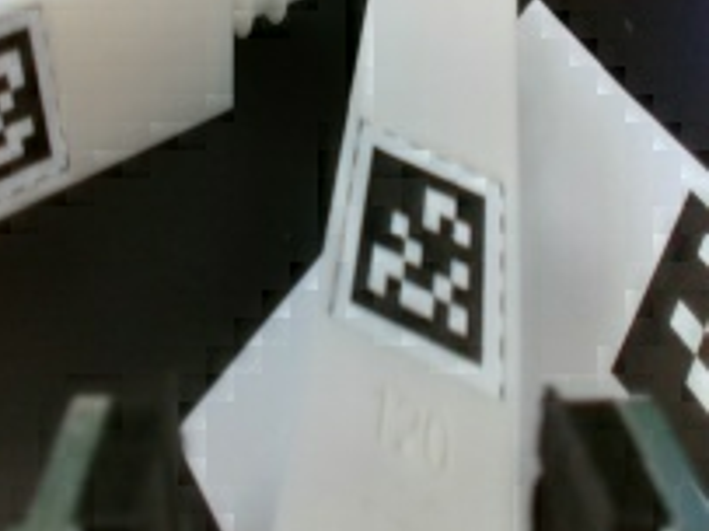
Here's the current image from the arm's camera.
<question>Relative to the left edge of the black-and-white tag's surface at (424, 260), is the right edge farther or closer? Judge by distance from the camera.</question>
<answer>farther</answer>
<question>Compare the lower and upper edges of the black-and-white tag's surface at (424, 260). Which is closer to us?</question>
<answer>lower</answer>
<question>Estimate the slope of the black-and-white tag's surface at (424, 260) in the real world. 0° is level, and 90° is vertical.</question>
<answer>0°</answer>
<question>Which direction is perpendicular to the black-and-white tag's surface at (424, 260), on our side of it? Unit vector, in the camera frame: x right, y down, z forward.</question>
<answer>x=0.15, y=-0.62, z=-0.77</answer>
